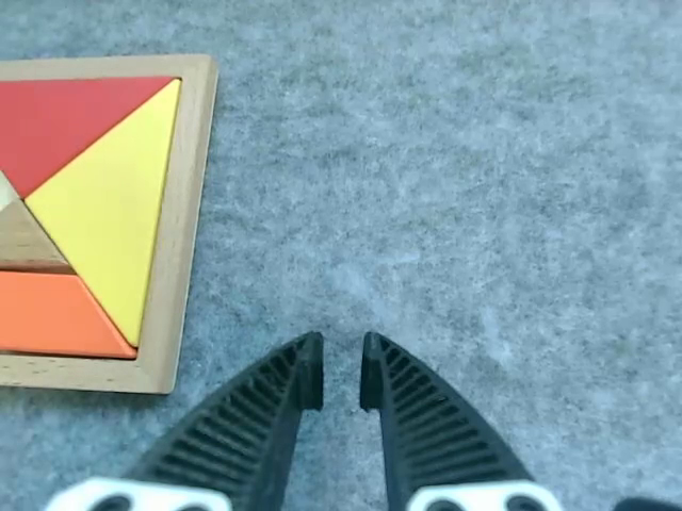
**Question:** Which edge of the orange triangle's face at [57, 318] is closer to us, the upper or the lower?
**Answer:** lower

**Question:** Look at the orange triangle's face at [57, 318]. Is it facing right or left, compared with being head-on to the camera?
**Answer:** left

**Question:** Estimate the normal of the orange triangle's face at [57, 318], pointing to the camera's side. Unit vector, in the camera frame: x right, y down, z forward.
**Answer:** [-0.11, -0.29, -0.95]

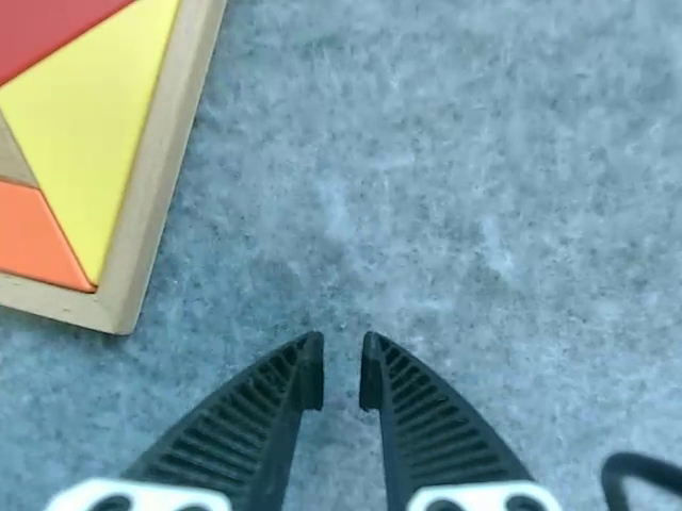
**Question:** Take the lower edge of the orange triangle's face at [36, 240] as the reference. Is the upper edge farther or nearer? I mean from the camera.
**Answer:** farther

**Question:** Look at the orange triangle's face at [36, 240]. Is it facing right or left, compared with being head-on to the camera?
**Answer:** left

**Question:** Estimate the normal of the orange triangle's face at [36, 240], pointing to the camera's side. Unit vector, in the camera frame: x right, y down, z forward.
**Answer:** [-0.09, -0.12, -0.99]

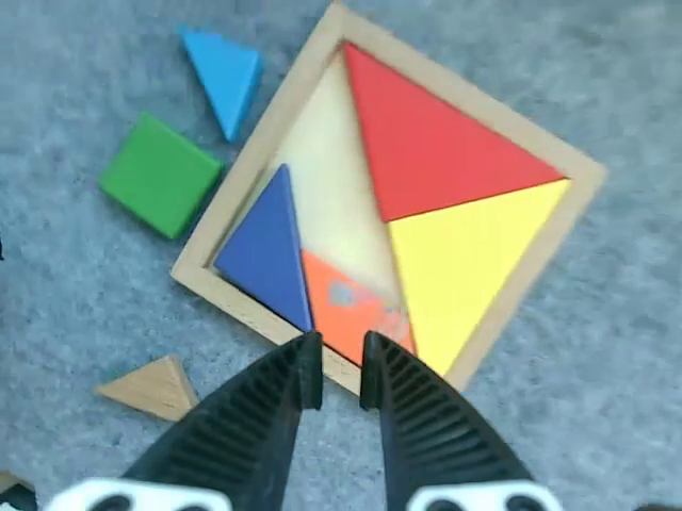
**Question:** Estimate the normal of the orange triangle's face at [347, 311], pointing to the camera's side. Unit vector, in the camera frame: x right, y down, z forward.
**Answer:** [-0.09, 0.03, -1.00]

